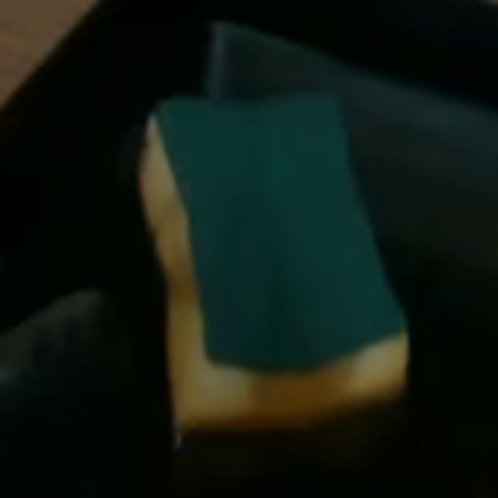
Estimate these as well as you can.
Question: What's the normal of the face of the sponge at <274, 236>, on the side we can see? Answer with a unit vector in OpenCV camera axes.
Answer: x=0.13, y=-0.64, z=-0.76

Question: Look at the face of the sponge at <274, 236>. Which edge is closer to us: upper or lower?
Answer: lower

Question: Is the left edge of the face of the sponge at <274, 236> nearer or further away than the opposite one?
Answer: nearer

